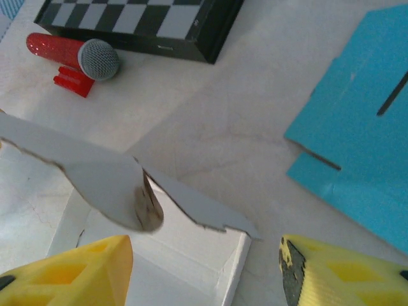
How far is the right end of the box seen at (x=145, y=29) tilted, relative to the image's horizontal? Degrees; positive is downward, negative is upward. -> 5
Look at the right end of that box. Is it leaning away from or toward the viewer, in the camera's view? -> Toward
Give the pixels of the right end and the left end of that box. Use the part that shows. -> (x=238, y=37) and (x=34, y=19)
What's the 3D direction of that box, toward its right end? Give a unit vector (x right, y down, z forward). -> (0.83, 0.30, -0.47)
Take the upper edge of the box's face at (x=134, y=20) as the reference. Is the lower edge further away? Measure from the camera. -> No
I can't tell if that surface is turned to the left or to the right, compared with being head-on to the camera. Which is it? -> Left
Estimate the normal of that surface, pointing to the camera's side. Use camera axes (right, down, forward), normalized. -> (-0.43, -0.28, -0.86)
